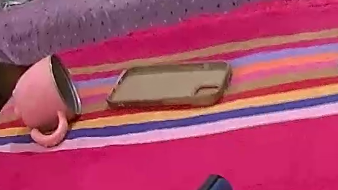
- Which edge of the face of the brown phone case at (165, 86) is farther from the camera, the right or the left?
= the left edge
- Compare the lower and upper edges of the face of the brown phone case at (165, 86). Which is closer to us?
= the lower edge
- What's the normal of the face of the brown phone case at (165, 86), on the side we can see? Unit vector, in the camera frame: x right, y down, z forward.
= x=-0.28, y=-0.84, z=-0.47
